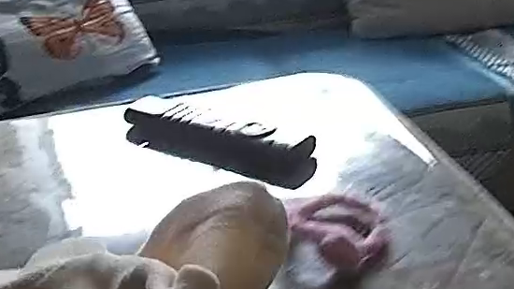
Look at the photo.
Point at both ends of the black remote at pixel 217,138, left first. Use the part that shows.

124,112 and 310,164

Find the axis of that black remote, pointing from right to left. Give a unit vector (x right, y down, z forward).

x=-0.81, y=-0.22, z=0.55

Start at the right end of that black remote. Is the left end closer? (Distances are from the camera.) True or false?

false

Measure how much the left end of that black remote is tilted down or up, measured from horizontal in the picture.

up by 16°

